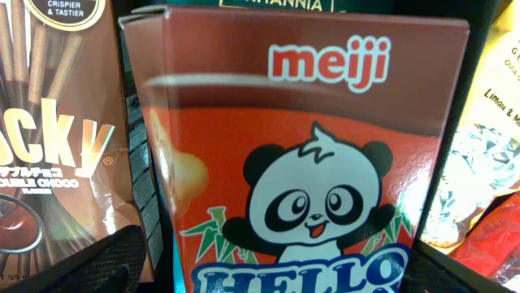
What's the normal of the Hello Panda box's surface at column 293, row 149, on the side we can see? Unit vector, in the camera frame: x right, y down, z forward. x=0.15, y=0.34, z=-0.93
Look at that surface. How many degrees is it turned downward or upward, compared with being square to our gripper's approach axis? 6° upward
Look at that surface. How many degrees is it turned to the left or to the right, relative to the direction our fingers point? 9° to the right
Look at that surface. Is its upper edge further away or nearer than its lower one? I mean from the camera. Nearer
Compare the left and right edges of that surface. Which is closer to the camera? The left edge
